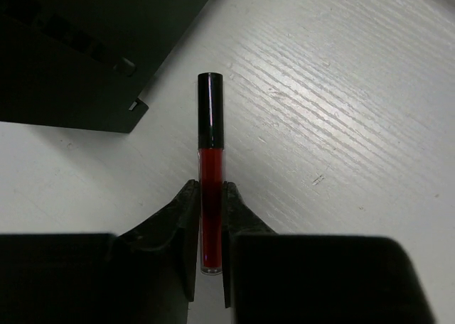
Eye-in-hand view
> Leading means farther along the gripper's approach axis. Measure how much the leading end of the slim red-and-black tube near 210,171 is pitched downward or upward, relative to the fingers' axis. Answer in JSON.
{"direction": "up", "degrees": 39}
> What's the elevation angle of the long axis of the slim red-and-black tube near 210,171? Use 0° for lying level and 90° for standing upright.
2 degrees.
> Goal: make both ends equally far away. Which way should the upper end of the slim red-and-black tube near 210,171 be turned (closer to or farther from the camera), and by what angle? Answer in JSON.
{"turn": "farther", "degrees": 3}
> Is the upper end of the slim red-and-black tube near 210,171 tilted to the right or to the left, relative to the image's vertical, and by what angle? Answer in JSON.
{"direction": "left", "degrees": 1}
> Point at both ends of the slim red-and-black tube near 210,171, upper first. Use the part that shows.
209,72 and 212,274
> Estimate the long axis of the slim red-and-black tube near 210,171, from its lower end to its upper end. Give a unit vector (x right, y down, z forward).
(-0.01, -1.00, -0.02)
